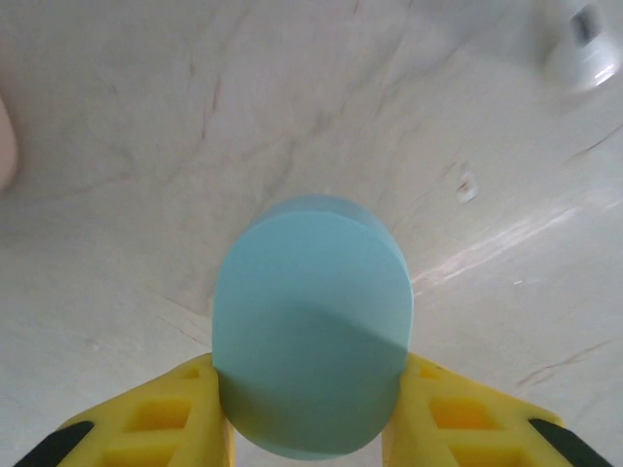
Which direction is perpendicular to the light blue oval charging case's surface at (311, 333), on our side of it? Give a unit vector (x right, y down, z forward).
[-0.06, 0.22, -0.97]
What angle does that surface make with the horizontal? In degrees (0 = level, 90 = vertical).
2 degrees.
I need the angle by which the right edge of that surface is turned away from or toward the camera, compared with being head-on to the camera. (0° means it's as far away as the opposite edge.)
4 degrees toward.
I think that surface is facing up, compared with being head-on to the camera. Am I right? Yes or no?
No.
